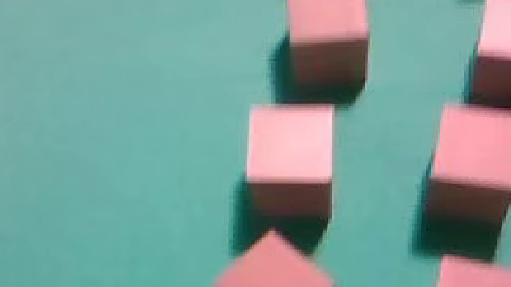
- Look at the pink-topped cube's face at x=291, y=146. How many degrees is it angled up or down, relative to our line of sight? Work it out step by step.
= Normal (right, down, forward): (-0.12, -0.57, -0.81)
Result: Up by 35°
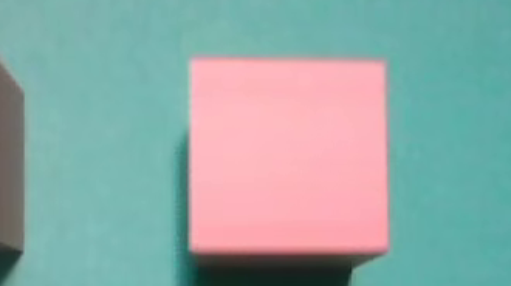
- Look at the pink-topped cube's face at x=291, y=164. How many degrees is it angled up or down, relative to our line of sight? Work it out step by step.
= Normal (right, down, forward): (0.01, -0.23, -0.97)
Result: Up by 12°
